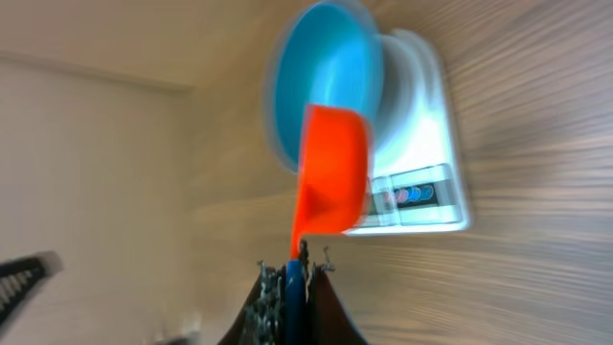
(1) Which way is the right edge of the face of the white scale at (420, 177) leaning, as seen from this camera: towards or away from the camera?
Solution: Towards.
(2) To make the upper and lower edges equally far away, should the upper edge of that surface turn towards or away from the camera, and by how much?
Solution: Turn it 8 degrees away from the camera.
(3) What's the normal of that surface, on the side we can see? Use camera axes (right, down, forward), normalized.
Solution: [-0.79, 0.10, -0.61]
